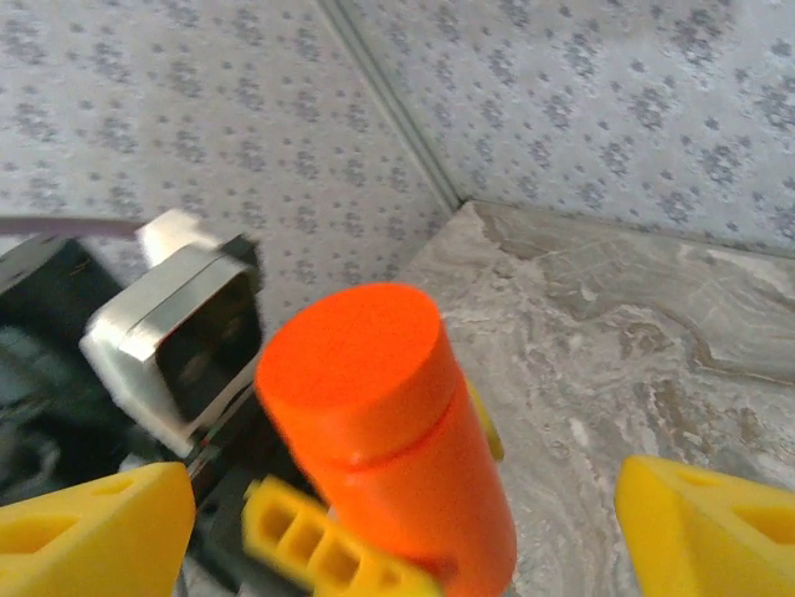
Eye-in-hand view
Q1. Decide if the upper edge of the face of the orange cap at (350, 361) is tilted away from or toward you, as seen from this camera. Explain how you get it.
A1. Normal (right, down, forward): [-0.24, -0.77, -0.59]
Result: away

